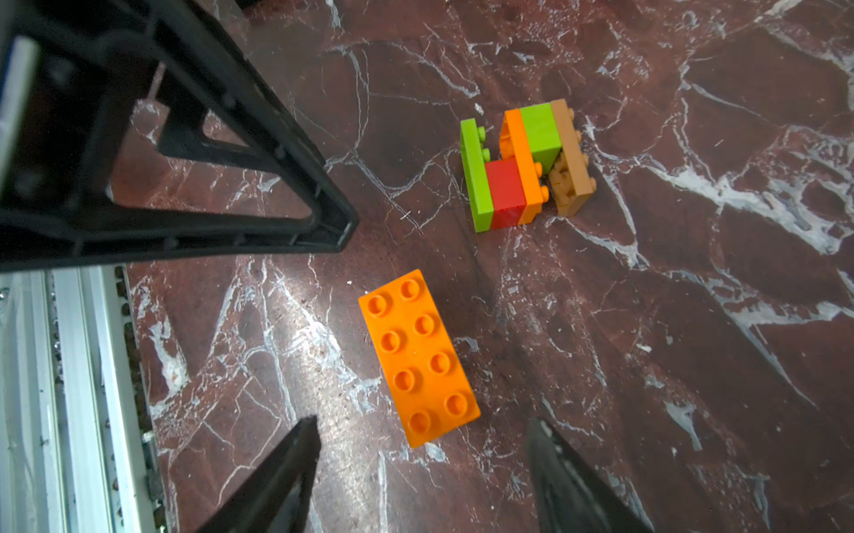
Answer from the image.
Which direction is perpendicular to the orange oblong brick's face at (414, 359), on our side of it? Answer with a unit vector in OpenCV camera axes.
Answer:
x=-0.08, y=-0.30, z=-0.95
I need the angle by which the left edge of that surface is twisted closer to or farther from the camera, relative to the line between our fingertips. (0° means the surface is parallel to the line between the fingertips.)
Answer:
farther by 6°
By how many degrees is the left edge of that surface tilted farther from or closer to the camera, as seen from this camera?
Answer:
farther by 7°
